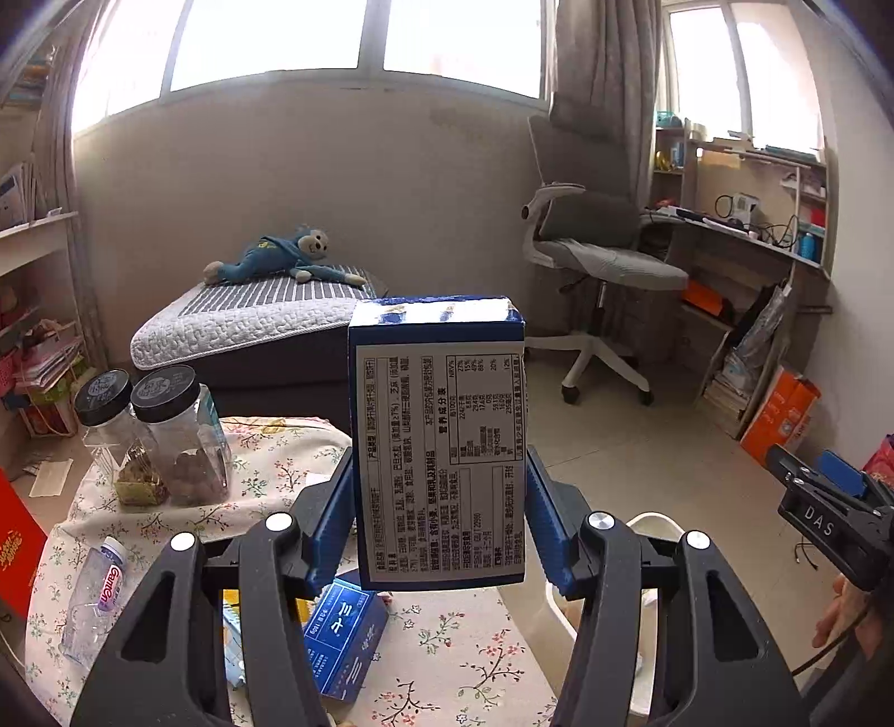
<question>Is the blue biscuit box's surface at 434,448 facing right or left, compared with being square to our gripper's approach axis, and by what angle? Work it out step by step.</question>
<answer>Normal (right, down, forward): x=0.05, y=-0.09, z=-0.99
Fingers: x=-0.03, y=-0.25, z=0.97
Result: 1 deg right.</answer>
